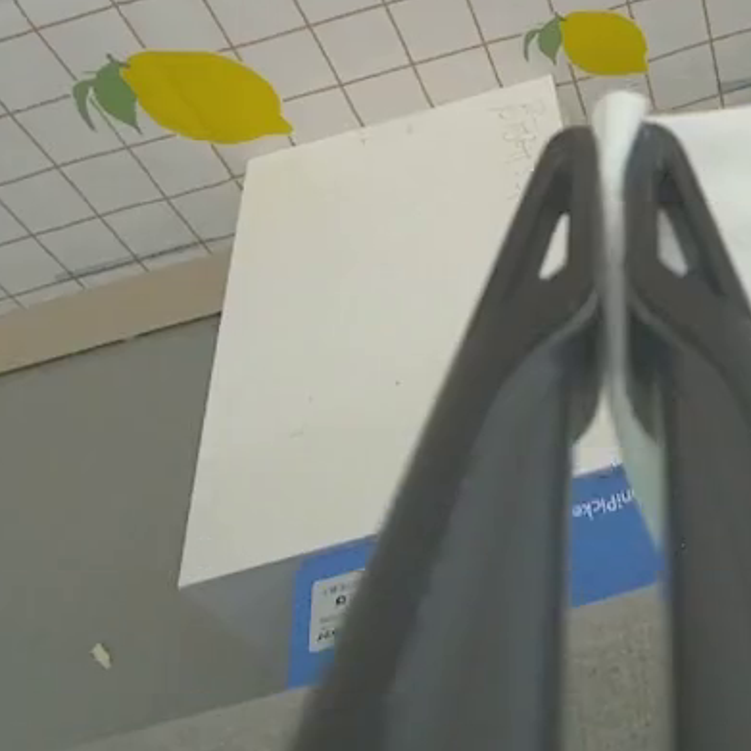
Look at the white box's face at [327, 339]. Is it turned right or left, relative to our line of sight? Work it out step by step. Normal (right, down, forward): (-0.39, -0.52, -0.76)
Result: Left.
